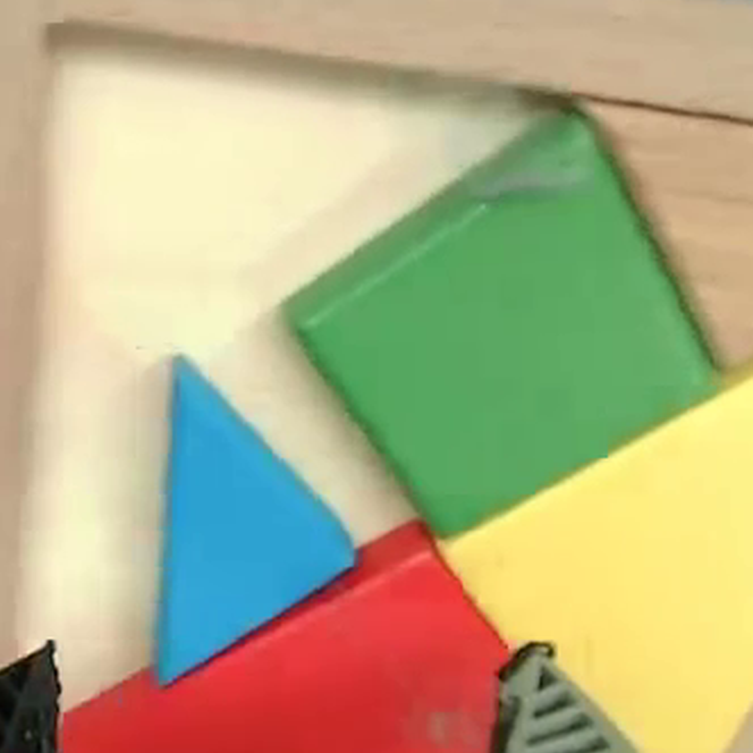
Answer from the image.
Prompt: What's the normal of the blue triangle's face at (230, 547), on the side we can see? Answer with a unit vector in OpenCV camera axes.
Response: x=0.17, y=0.38, z=-0.91

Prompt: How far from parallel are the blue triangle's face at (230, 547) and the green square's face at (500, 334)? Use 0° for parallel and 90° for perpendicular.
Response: 2 degrees

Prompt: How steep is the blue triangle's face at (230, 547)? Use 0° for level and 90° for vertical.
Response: 1 degree

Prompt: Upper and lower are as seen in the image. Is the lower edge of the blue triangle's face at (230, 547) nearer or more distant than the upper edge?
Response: more distant

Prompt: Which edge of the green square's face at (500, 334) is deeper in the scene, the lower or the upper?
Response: lower

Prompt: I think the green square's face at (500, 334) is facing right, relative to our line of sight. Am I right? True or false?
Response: true

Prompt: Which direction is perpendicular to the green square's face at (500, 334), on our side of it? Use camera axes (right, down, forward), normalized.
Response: x=0.19, y=0.40, z=-0.90

